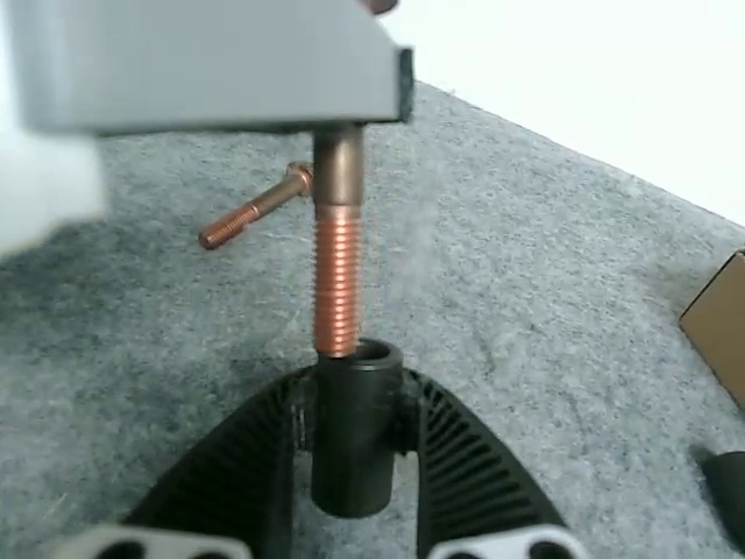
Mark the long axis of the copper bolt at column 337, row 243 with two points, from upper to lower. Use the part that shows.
column 338, row 125 and column 336, row 356
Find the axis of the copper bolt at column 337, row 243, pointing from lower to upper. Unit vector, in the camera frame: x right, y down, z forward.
[0.03, -0.95, -0.30]
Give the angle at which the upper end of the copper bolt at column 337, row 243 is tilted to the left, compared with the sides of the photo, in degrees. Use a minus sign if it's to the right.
-1
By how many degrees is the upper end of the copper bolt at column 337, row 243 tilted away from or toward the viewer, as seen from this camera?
Toward by 14°
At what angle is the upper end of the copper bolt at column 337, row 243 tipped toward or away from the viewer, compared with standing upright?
Away by 25°
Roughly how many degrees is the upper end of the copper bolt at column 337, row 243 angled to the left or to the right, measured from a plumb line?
Left by 12°
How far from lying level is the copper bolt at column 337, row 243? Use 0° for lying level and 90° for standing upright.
63°
